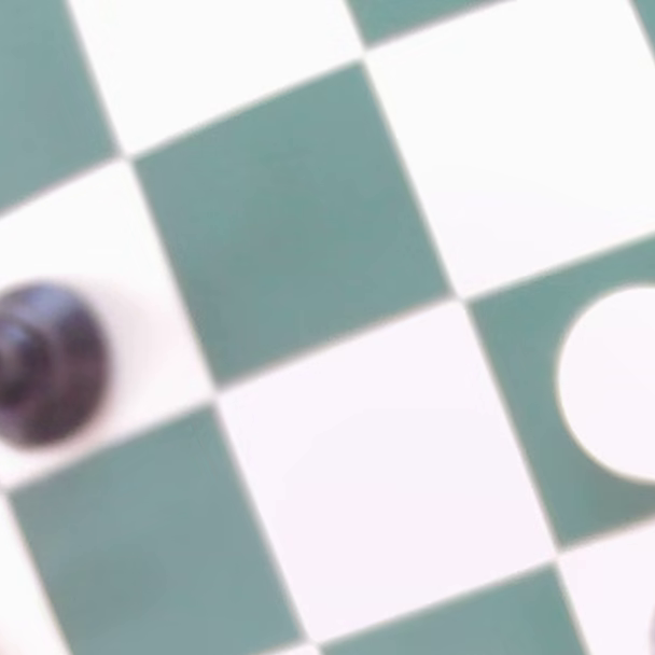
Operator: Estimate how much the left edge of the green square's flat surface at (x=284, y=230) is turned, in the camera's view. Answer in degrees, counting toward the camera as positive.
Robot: -12
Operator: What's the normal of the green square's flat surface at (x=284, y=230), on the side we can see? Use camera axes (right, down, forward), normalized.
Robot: (-0.17, 0.02, -0.98)
